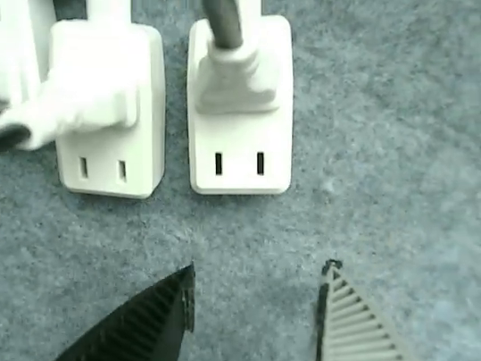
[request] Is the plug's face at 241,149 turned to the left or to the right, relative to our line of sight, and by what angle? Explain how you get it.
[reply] Normal (right, down, forward): x=-0.03, y=0.24, z=-0.97
Result: left by 2 degrees
